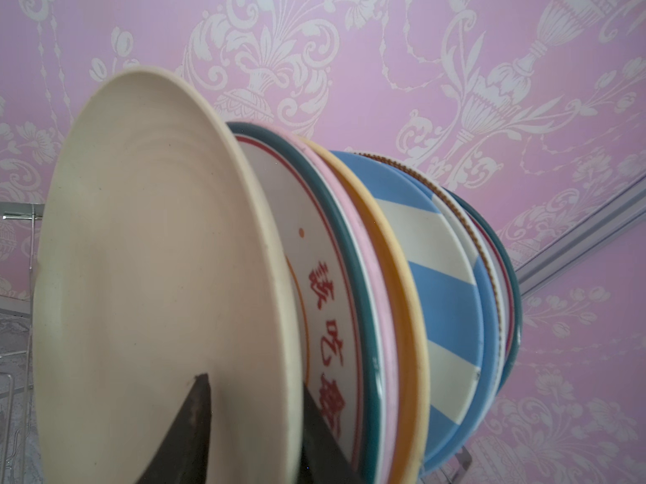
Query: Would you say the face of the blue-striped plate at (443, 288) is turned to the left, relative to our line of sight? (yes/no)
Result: yes
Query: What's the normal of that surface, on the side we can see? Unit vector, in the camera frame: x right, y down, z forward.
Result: x=-0.52, y=-0.04, z=-0.86
